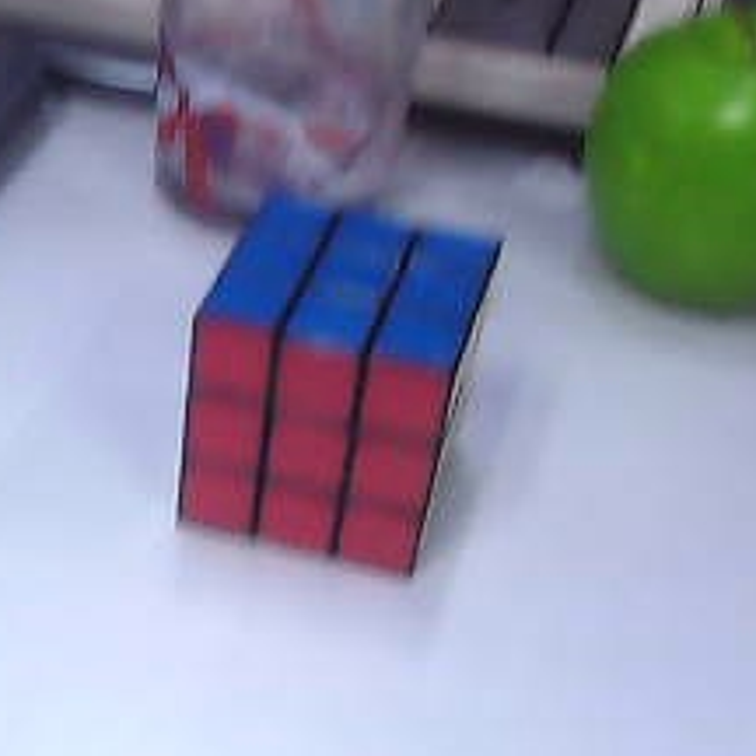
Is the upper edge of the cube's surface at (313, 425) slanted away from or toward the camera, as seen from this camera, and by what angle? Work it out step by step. Normal (right, down, forward): x=-0.19, y=0.52, z=-0.83
Result: 34 degrees toward the camera.
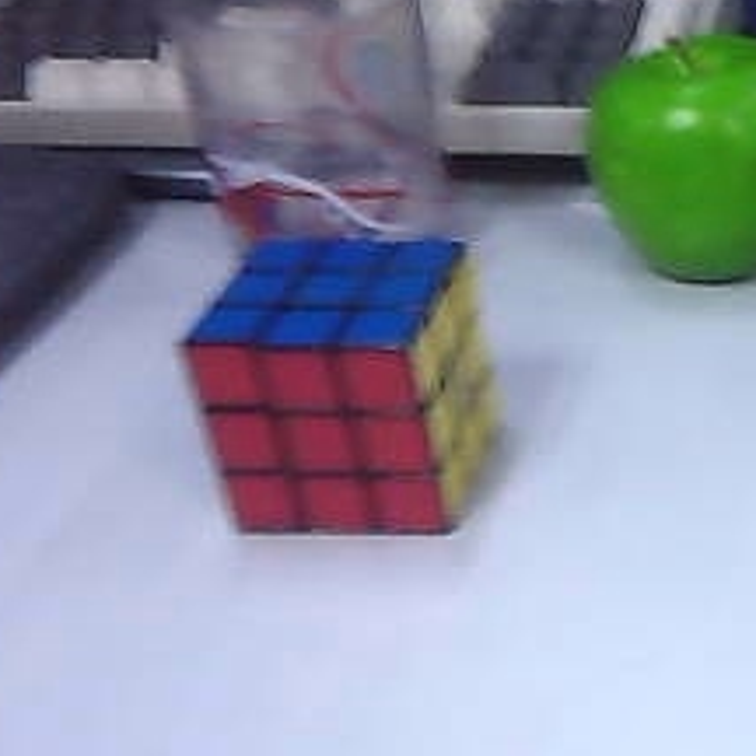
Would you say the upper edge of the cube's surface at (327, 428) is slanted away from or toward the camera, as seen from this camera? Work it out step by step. Normal (right, down, forward): x=-0.27, y=0.52, z=-0.81
Result: Toward the camera.
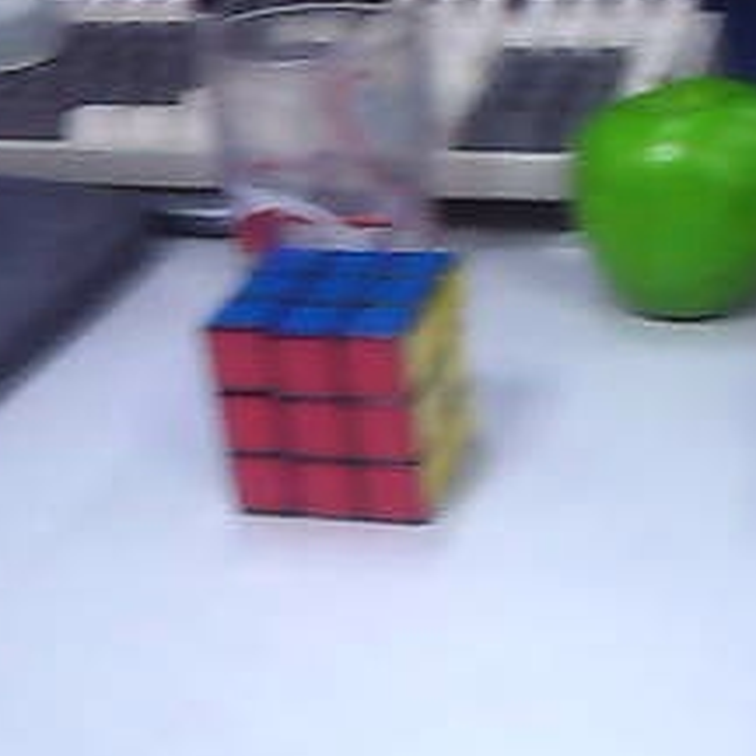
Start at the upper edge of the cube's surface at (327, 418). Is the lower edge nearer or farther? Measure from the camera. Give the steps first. Normal (right, down, forward): x=-0.28, y=0.44, z=-0.85
Result: Farther.
